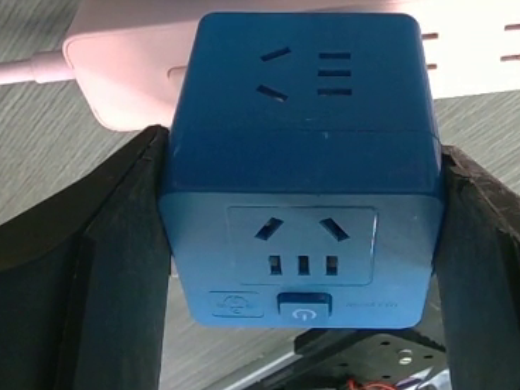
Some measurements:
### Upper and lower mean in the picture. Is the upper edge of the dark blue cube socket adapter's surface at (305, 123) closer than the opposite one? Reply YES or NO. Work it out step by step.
Normal (right, down, forward): x=-0.08, y=-0.55, z=-0.83
Result: NO

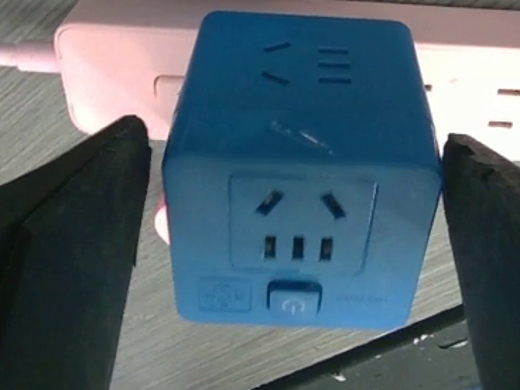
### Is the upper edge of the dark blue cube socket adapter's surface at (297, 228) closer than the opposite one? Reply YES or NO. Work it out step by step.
Normal (right, down, forward): x=-0.08, y=0.62, z=-0.78
Result: YES

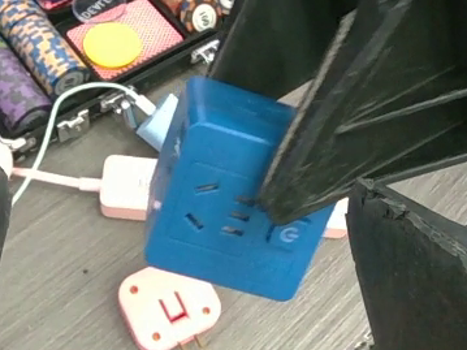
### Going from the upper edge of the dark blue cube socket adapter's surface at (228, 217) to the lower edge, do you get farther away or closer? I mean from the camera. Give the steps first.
Normal (right, down, forward): x=0.04, y=0.44, z=-0.90
Result: farther away

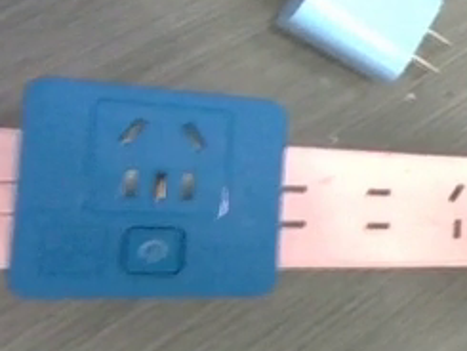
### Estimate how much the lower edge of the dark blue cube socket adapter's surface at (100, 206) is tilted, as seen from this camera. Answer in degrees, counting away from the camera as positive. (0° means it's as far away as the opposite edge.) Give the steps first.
Normal (right, down, forward): x=0.00, y=-0.08, z=-1.00
Result: -3

